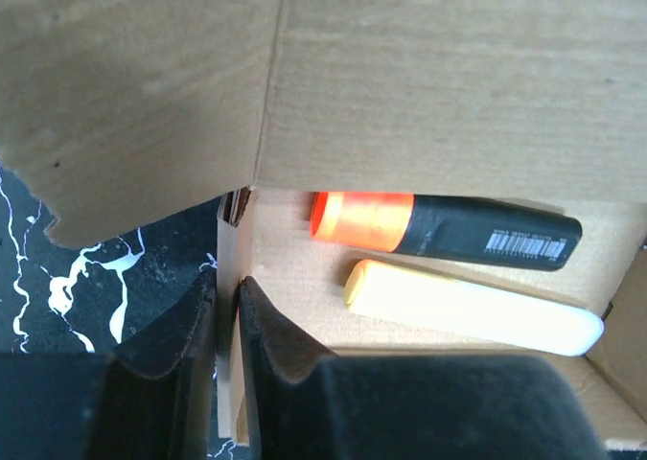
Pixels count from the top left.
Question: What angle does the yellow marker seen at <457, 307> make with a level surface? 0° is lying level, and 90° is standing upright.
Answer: 0°

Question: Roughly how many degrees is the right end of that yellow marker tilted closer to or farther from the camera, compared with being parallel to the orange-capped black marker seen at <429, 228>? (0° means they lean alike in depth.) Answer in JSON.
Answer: {"direction": "farther", "degrees": 1}

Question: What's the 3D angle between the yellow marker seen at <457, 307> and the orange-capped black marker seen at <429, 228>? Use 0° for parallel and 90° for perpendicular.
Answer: 6°

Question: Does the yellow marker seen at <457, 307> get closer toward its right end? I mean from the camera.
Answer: Nope

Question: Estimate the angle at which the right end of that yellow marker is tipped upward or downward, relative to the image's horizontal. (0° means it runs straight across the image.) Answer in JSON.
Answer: {"direction": "down", "degrees": 12}

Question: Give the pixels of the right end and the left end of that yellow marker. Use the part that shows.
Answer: <601, 338> and <346, 284>

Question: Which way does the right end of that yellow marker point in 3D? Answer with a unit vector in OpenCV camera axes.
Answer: (0.92, 0.21, 0.32)

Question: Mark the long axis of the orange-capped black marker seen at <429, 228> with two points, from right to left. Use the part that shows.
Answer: <579, 246> and <311, 213>

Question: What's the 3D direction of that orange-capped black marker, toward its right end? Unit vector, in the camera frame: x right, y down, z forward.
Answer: (0.94, 0.12, 0.31)

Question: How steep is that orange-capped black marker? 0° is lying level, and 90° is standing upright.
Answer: 2°

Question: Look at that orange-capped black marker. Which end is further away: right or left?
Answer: Right

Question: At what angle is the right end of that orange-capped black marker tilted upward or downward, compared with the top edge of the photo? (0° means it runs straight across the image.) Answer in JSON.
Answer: {"direction": "down", "degrees": 7}

